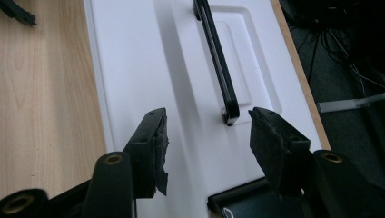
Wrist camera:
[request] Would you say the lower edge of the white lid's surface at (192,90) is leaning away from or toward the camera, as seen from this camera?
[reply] toward
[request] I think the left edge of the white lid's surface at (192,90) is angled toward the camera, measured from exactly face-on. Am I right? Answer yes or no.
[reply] yes
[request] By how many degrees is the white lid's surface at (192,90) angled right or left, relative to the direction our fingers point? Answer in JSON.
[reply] {"direction": "right", "degrees": 20}
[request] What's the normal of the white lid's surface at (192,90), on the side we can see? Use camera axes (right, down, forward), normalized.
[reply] [0.30, -0.25, -0.92]
